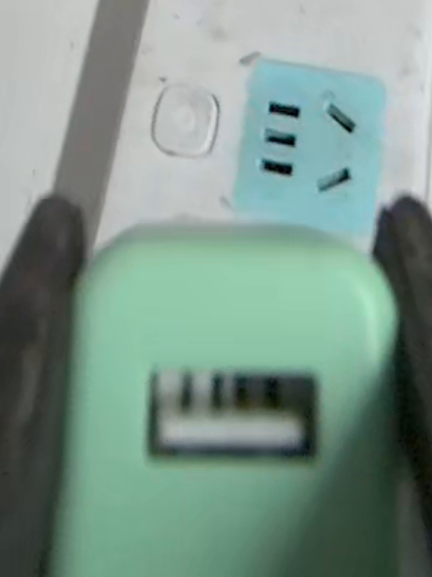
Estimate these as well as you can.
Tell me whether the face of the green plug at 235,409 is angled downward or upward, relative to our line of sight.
downward

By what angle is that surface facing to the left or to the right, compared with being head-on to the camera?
5 degrees to the right

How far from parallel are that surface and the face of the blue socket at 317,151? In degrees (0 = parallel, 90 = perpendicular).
24 degrees

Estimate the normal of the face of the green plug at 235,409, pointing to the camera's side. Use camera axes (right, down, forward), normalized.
x=0.06, y=0.27, z=-0.96

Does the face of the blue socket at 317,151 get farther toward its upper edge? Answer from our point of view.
yep

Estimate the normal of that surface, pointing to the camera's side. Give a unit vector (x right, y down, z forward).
x=-0.12, y=-0.10, z=-0.99

